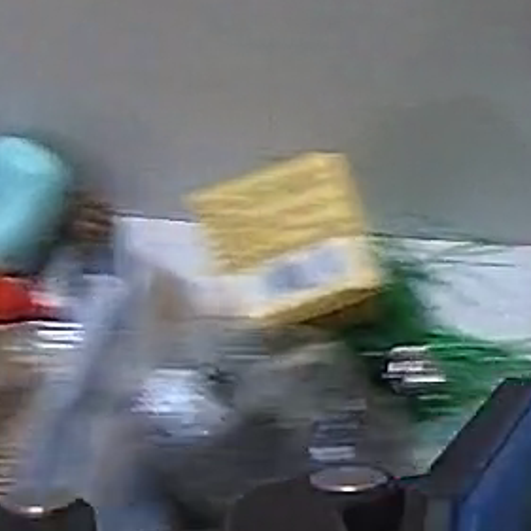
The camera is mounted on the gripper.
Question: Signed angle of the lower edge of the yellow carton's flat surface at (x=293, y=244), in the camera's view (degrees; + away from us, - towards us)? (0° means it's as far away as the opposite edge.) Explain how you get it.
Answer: Normal (right, down, forward): [-0.06, -0.21, -0.98]
Result: -13

